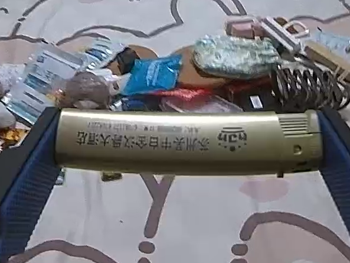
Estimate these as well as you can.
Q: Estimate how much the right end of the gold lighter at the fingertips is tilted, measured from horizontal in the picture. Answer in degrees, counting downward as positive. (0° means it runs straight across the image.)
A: 0
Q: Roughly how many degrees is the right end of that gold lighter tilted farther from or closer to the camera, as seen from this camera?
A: 3° closer to the camera
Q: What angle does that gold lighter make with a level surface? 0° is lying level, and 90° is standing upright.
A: 2°
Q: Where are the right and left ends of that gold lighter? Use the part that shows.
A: [321, 139] and [55, 138]
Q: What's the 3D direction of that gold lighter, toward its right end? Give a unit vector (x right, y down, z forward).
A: x=1.00, y=0.01, z=-0.08
